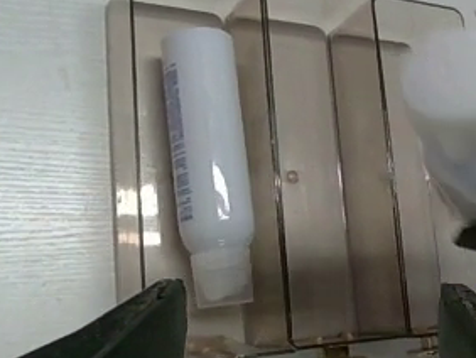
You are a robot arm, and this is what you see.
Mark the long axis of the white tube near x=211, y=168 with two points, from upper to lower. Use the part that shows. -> x=194, y=27 and x=227, y=304
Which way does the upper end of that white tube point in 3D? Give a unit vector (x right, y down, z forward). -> x=-0.12, y=-0.98, z=0.17
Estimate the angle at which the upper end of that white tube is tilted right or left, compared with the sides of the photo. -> 7 degrees left.
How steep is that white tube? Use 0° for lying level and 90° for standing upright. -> 2 degrees.
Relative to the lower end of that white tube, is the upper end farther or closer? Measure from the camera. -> Farther.
